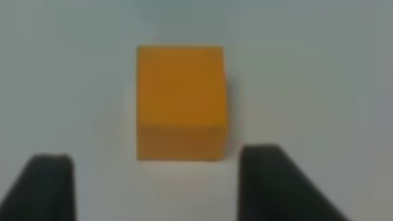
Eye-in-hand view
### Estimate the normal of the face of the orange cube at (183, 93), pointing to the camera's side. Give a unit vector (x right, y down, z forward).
(0.08, -0.46, -0.88)

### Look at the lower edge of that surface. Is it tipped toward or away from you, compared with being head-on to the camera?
Toward

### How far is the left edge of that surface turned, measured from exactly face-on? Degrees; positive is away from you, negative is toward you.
-4

